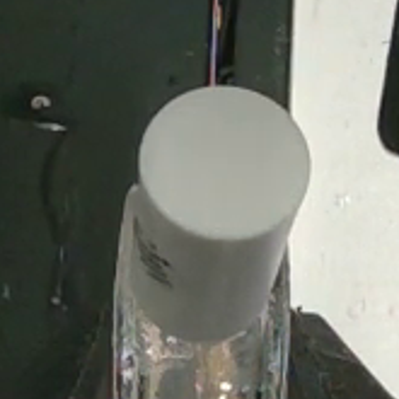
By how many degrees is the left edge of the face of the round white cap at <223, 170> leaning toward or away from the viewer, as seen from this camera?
Toward by 2 degrees
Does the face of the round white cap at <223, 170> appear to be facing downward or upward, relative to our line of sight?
Up
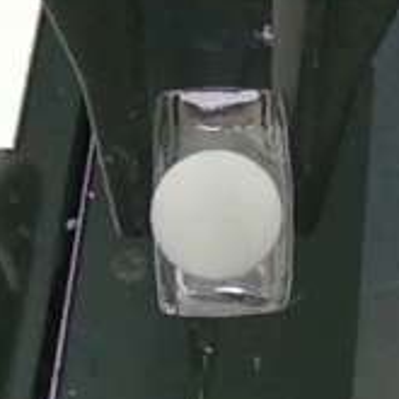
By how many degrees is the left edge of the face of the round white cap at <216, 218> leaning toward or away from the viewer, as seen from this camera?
Away by 1 degree
